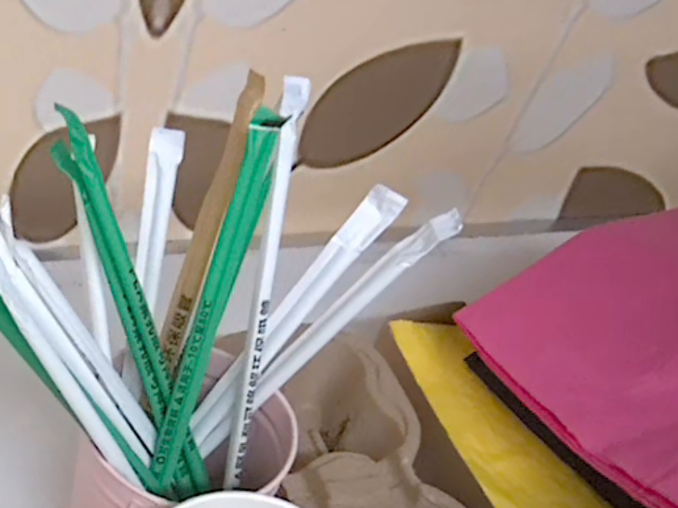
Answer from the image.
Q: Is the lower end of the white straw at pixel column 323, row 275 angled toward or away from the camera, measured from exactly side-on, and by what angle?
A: away by 11°
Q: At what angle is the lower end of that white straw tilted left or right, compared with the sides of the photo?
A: left by 39°
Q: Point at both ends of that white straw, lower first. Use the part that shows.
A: column 258, row 356 and column 393, row 187
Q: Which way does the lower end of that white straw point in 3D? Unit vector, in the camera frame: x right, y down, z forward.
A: x=-0.63, y=0.76, z=0.17
